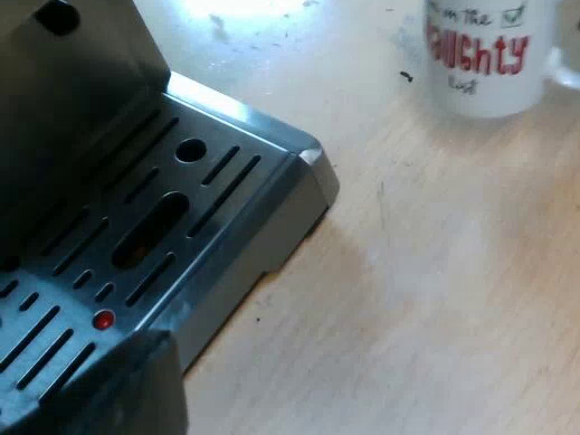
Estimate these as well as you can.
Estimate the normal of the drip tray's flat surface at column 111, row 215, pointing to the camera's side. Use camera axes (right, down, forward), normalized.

x=-0.14, y=-0.57, z=-0.81

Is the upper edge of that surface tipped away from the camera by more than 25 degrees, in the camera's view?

Yes

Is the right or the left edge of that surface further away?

Left

